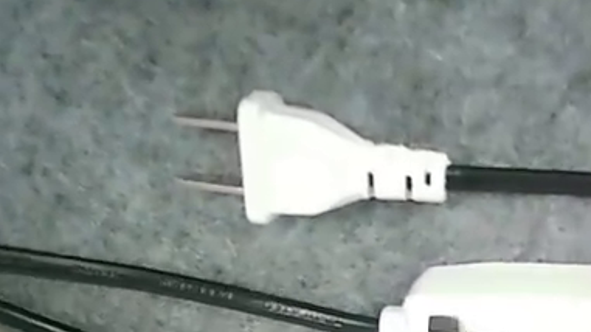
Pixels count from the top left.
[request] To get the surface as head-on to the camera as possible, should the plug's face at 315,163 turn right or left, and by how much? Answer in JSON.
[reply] {"turn": "right", "degrees": 15}
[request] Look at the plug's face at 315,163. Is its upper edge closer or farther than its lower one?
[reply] Closer
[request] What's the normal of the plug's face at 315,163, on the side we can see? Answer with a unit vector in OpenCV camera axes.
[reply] (-0.27, 0.27, -0.92)
